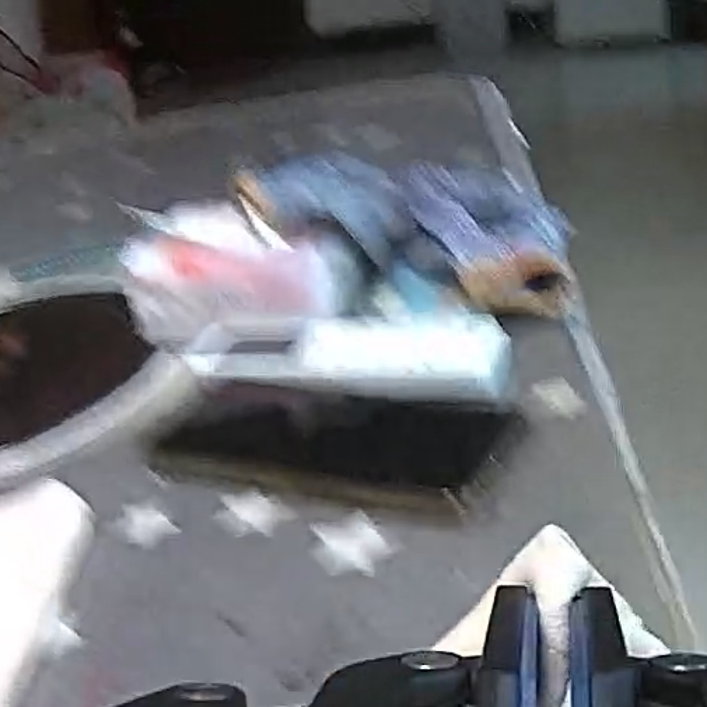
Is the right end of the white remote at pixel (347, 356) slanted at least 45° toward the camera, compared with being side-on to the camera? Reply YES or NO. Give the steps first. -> Ends: right (512, 363); left (182, 349)
Axis, left to right (right, down, forward): (0.91, 0.04, -0.42)
Result: NO
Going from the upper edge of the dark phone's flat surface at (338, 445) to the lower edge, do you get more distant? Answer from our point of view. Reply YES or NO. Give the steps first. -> Normal (right, down, forward): (-0.16, -0.88, -0.45)
Result: NO
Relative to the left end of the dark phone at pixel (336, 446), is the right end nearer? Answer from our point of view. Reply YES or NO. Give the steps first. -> Ends: right (520, 466); left (153, 424)
Axis, left to right (right, down, forward): (0.89, 0.07, -0.45)
Result: YES
